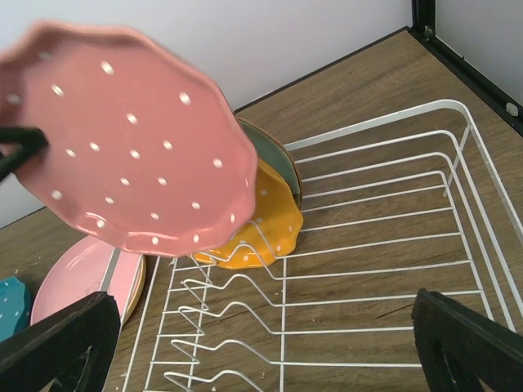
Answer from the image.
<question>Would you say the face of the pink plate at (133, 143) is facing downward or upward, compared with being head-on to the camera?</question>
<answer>Downward.</answer>
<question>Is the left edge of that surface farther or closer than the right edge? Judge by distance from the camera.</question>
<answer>Farther.</answer>
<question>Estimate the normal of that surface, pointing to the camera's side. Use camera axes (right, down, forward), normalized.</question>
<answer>x=-0.13, y=0.60, z=-0.79</answer>
